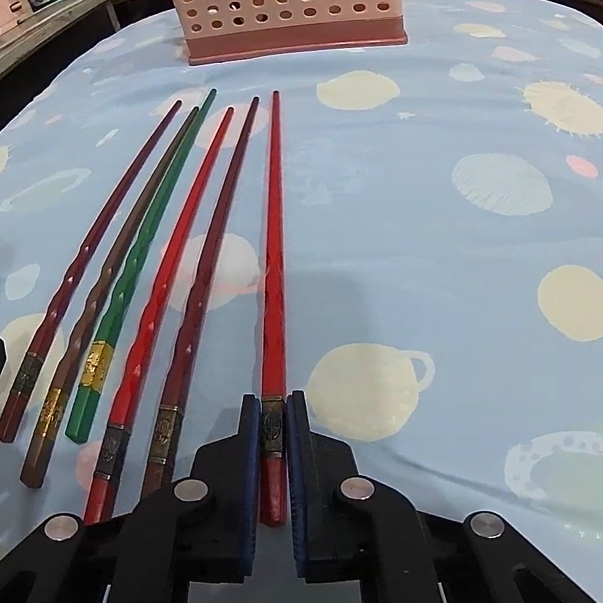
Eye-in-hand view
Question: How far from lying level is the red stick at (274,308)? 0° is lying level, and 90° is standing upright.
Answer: 2 degrees

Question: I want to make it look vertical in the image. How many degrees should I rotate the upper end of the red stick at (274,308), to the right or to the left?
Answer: 0 degrees

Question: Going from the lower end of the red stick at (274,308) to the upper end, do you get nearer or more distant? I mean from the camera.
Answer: More distant

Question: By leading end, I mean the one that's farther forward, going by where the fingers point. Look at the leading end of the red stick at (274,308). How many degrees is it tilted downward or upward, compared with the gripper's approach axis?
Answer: 38 degrees up

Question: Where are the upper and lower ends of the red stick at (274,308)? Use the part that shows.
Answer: (275,91) and (273,525)

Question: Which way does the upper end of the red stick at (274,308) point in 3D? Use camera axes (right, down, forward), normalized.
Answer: (-0.04, -0.80, 0.60)

